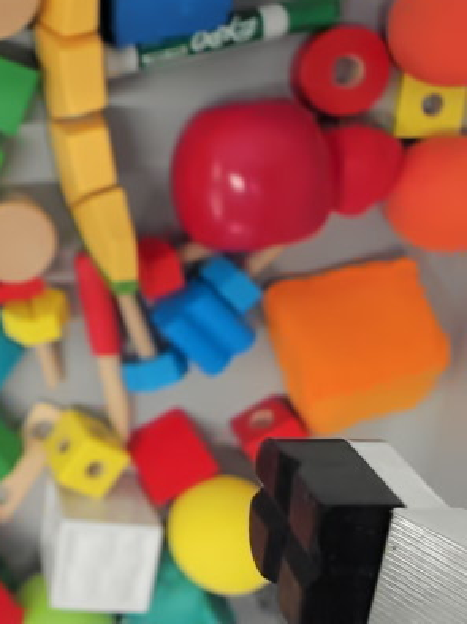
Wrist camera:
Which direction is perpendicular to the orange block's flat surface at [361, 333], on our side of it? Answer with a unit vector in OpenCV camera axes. (0.36, -0.29, -0.89)
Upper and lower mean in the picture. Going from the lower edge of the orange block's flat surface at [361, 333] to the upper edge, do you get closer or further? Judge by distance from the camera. Further
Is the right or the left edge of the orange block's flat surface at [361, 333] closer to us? Left
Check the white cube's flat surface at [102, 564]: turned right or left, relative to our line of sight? Right
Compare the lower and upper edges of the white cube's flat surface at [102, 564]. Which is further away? Lower
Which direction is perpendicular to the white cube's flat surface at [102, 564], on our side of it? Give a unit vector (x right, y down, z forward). (0.35, 0.33, -0.88)
